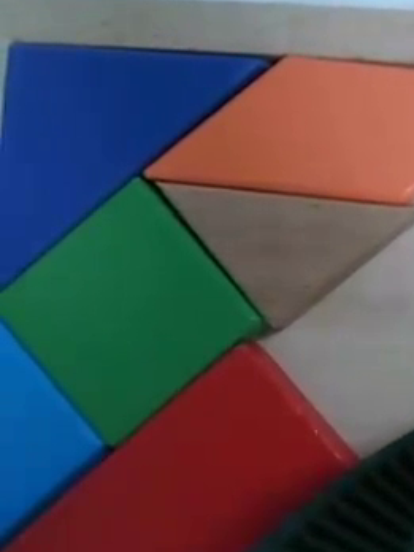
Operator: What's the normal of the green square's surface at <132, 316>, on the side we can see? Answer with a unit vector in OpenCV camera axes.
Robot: (-0.38, -0.10, -0.92)
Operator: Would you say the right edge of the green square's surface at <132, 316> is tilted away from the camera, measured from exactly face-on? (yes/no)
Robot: No
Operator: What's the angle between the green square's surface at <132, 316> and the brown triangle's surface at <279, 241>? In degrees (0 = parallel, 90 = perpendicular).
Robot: 2°
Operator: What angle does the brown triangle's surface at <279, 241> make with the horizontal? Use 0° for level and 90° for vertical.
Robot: 3°
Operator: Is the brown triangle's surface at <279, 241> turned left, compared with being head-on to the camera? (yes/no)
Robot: Yes
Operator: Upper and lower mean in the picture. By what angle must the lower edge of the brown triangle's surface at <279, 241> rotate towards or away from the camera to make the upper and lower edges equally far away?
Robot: Turn it 6° away from the camera
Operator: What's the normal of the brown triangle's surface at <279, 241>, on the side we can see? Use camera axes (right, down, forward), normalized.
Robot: (-0.37, -0.06, -0.93)
